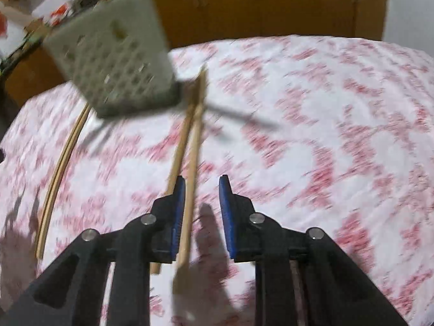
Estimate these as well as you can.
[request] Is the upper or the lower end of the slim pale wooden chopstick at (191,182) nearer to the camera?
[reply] The lower end
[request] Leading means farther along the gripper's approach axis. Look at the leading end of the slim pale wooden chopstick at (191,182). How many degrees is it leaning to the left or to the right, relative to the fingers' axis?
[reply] 5 deg to the right
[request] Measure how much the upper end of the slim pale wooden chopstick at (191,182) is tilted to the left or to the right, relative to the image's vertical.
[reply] 6 deg to the right
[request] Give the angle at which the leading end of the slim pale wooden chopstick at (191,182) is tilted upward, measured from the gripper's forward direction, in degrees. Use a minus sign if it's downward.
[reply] 35
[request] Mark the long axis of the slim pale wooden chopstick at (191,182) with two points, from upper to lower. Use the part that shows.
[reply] (204,68) and (180,294)
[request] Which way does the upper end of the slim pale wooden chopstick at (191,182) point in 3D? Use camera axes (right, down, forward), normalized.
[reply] (0.03, -0.85, 0.53)
